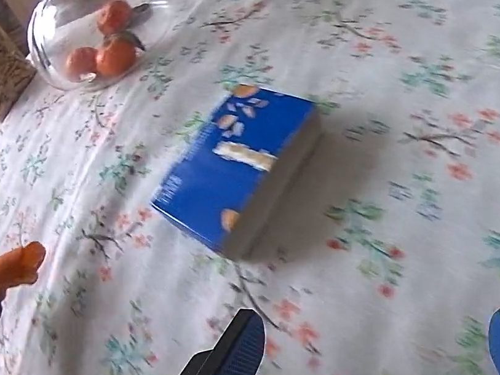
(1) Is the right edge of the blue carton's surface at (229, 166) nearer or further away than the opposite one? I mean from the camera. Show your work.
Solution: Normal (right, down, forward): (-0.39, -0.49, -0.78)
Result: nearer
